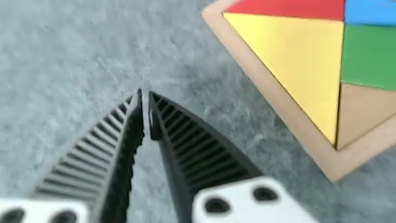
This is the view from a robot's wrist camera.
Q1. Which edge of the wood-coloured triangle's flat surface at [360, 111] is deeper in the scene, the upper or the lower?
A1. Upper

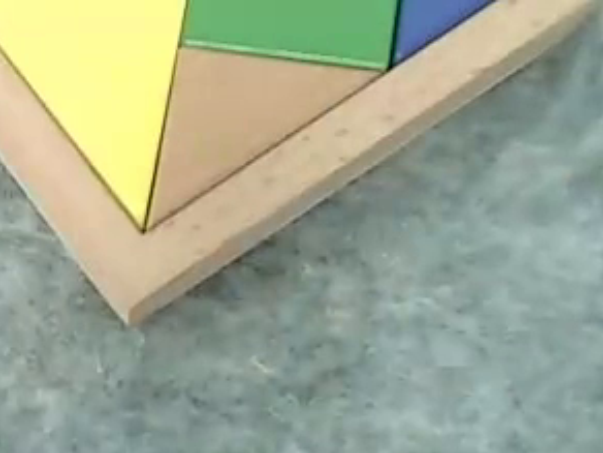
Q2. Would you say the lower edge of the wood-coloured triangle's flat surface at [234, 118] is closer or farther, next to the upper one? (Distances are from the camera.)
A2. Closer

